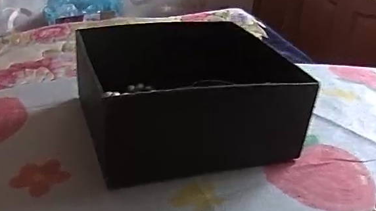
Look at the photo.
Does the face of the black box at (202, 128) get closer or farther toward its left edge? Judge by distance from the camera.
Closer
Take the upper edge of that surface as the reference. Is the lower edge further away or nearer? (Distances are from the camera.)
Further away
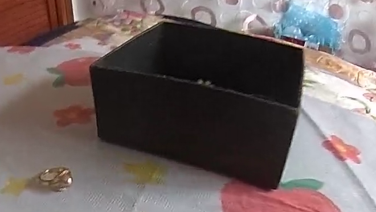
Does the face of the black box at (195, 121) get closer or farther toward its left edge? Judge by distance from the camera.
Farther
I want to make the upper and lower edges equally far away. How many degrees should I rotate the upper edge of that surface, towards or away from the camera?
Turn it away from the camera by 29°
